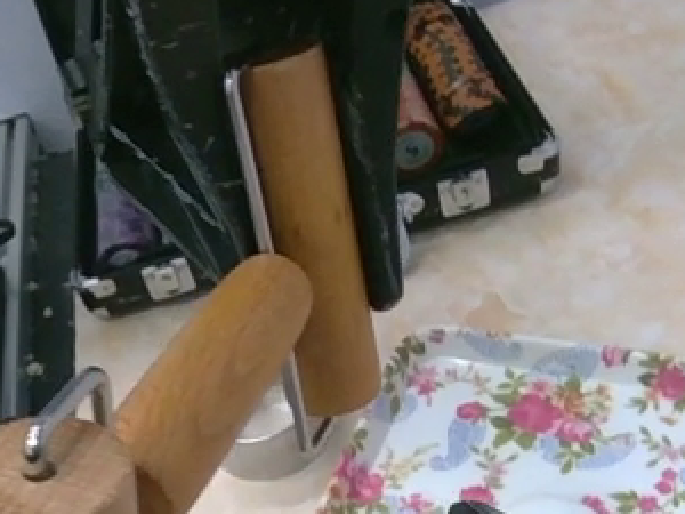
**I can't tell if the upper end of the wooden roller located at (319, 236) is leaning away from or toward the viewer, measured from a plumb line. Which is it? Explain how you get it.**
Ends: upper (279, 54); lower (357, 411)
Axis, lower to upper (right, down, forward): x=-0.20, y=-0.91, z=-0.37
Up: x=-0.18, y=-0.75, z=-0.64
Result: Away from the viewer.

